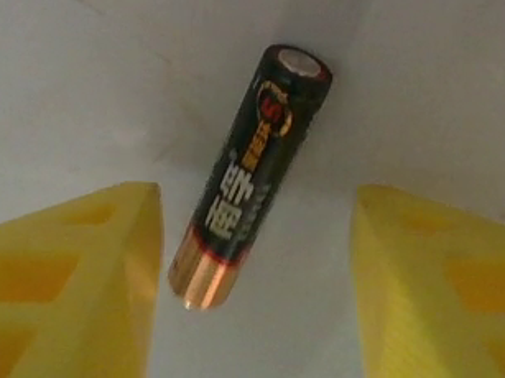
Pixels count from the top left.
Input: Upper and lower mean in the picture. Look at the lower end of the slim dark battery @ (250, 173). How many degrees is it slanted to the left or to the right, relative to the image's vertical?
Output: left by 24°
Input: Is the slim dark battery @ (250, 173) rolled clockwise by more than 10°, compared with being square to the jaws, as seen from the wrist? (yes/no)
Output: yes
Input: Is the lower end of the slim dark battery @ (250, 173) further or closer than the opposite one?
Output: further
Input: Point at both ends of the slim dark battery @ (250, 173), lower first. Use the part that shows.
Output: (189, 306) and (305, 51)
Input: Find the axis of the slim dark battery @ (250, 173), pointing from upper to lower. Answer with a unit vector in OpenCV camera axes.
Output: (-0.36, 0.74, 0.57)
